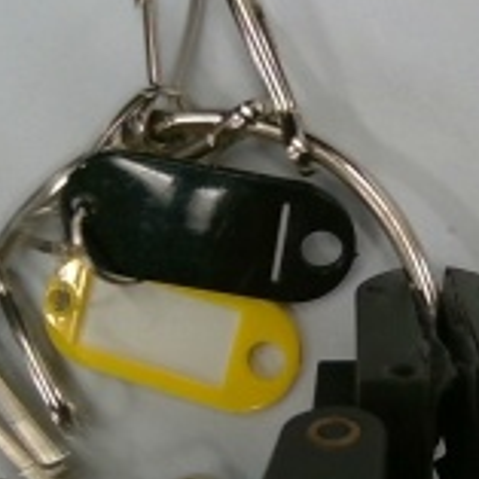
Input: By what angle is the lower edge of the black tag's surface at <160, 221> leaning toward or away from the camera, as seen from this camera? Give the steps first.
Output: Normal (right, down, forward): [-0.31, 0.09, -0.95]
Result: Away by 4°.
